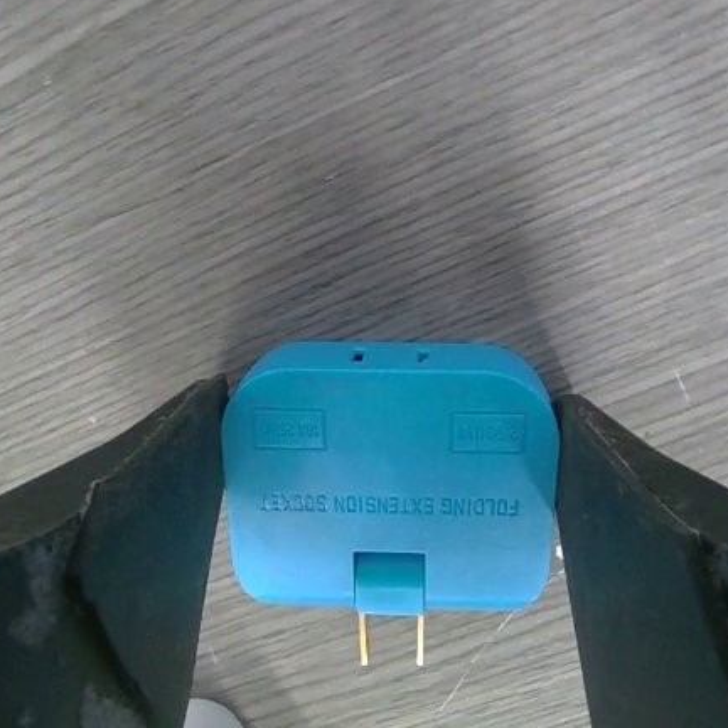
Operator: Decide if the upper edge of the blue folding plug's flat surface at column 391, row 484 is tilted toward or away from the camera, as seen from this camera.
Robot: toward
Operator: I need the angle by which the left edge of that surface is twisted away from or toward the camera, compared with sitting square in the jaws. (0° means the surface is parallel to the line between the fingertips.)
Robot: 1° away
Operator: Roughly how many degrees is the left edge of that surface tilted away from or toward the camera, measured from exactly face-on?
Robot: 3° away
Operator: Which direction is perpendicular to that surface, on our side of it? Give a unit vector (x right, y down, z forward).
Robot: (-0.08, 0.24, -0.97)
